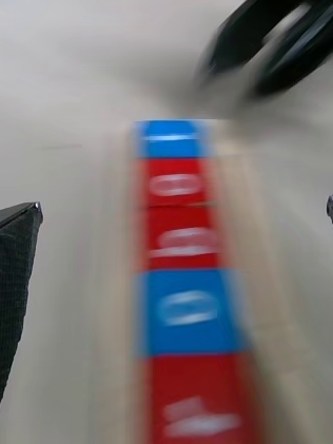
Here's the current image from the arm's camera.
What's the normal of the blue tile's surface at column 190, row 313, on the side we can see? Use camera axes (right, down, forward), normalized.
[0.03, -0.70, -0.72]

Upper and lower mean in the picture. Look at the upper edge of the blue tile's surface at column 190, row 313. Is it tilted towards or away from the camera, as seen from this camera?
Away from the camera

